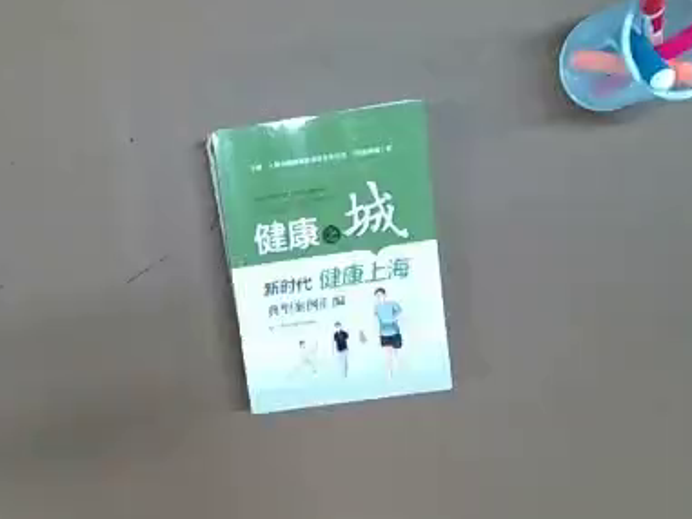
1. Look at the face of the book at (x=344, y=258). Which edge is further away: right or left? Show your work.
Normal (right, down, forward): x=0.17, y=0.10, z=-0.98
Result: Right.
